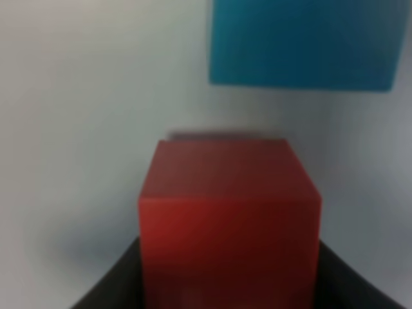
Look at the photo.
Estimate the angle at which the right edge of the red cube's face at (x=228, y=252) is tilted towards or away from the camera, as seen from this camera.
4° away from the camera
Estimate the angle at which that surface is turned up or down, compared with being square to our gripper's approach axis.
4° up
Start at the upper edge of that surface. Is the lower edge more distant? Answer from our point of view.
yes
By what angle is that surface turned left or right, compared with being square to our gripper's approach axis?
1° left
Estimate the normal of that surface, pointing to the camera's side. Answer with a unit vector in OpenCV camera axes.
(0.01, 0.32, -0.95)
